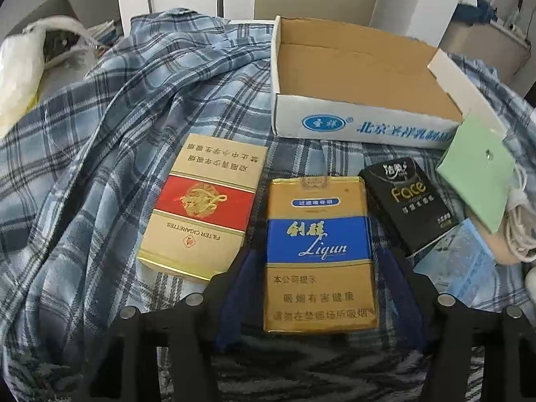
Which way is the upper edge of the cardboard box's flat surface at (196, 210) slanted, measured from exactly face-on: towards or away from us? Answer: Away
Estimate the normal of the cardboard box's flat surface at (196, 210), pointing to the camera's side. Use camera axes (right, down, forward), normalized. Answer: x=0.02, y=-0.51, z=-0.86
